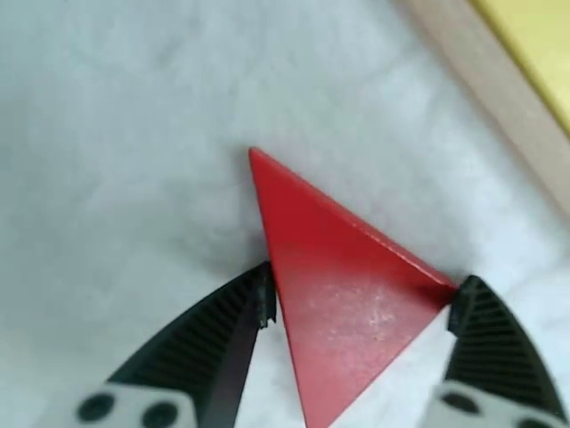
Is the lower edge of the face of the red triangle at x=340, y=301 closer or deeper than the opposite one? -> deeper
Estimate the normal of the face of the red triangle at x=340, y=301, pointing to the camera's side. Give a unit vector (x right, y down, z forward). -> (-0.08, 0.32, -0.94)
